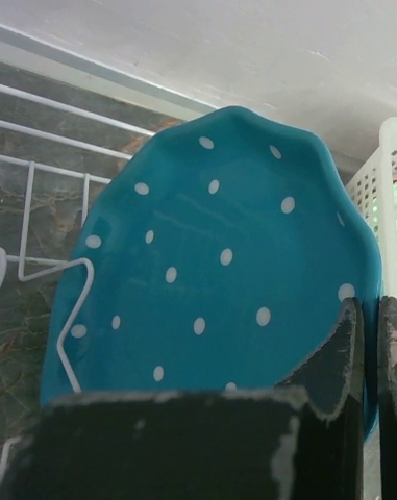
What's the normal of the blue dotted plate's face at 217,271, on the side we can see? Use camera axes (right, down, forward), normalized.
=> (-0.72, -0.16, -0.67)
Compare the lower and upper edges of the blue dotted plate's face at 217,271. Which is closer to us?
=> the lower edge
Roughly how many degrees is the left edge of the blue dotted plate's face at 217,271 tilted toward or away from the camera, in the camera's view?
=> 45 degrees away from the camera
